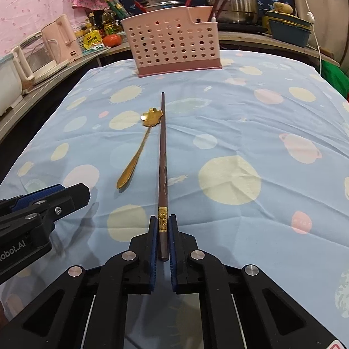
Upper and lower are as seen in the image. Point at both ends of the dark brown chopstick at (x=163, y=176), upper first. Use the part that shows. (x=163, y=92) and (x=163, y=261)
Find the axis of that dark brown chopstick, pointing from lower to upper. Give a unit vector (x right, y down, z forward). x=-0.04, y=-0.77, z=0.64
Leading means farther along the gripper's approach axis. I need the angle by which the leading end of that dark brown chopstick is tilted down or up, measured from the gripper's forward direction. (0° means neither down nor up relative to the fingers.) Up by 37 degrees.
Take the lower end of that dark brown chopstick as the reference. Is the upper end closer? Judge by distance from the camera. No.
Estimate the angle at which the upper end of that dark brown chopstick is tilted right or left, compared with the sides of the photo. 0 degrees.
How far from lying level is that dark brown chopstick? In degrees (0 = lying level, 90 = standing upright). 1 degree.
